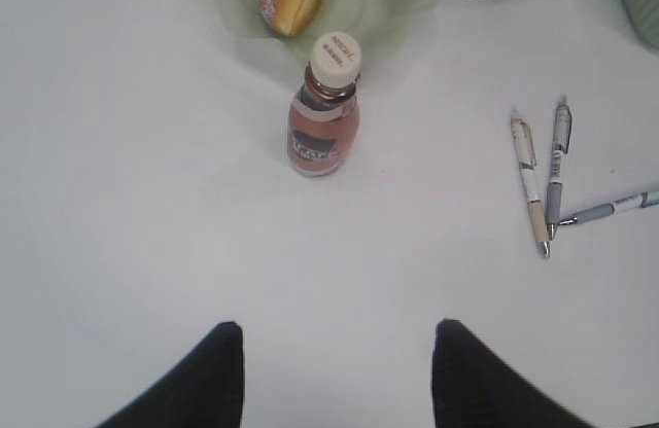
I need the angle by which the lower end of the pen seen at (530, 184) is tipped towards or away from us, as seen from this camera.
17° towards us
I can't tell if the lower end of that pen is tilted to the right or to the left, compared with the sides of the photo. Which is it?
to the right
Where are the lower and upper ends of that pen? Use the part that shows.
(545, 258) and (517, 109)
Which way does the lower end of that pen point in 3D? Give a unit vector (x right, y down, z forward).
[0.07, 0.96, -0.28]
